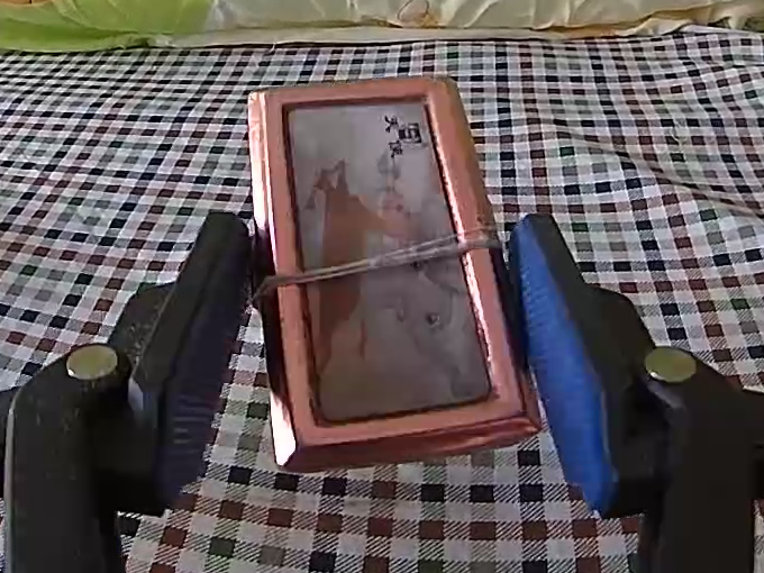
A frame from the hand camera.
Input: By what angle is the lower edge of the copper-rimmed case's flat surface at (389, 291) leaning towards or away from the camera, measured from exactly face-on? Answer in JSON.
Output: {"direction": "towards", "degrees": 18}
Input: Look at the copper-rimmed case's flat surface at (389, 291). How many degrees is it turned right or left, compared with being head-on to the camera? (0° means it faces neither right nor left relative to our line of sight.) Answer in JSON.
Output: {"direction": "right", "degrees": 3}
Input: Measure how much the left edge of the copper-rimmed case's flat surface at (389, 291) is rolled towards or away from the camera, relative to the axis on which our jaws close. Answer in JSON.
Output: {"direction": "towards", "degrees": 2}
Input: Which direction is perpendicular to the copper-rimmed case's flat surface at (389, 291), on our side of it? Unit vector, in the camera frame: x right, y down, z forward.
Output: [0.05, -0.32, -0.95]
